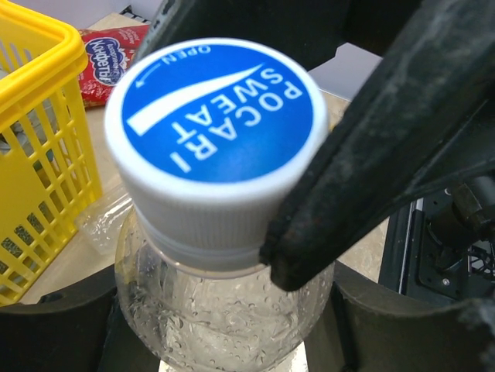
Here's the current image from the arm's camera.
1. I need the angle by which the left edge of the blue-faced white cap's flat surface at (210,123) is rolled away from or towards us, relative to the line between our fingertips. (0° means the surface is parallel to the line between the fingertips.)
2° towards.
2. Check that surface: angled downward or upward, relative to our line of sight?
Up.
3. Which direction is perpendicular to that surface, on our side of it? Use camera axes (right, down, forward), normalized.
(0.04, -0.49, -0.87)
